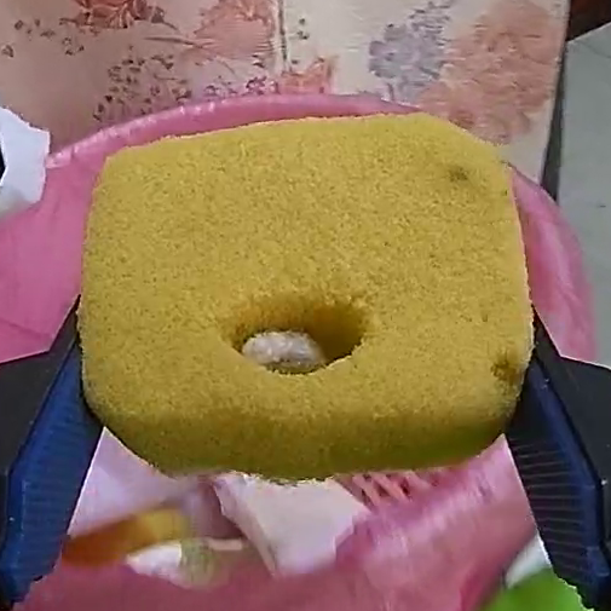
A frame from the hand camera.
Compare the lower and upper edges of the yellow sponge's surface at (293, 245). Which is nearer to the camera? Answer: lower
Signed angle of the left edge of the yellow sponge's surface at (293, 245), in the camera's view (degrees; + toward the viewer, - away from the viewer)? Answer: -7
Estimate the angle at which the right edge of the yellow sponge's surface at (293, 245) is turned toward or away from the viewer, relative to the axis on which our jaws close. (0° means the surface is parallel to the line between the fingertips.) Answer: 6 deg toward
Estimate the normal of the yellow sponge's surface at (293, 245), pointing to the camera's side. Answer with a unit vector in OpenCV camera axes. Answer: [-0.09, -0.46, -0.88]
